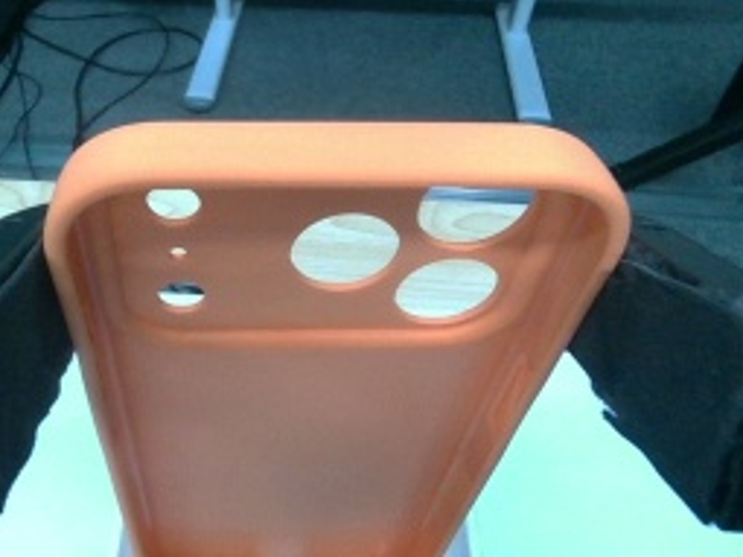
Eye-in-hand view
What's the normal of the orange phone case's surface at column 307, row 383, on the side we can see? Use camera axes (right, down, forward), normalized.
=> (0.14, 0.68, -0.72)
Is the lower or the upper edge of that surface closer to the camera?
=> The upper edge.
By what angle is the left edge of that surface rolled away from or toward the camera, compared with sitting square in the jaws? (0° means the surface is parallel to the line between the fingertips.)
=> 0 deg.
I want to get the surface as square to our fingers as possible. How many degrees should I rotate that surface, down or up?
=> Turn it 19 deg up.
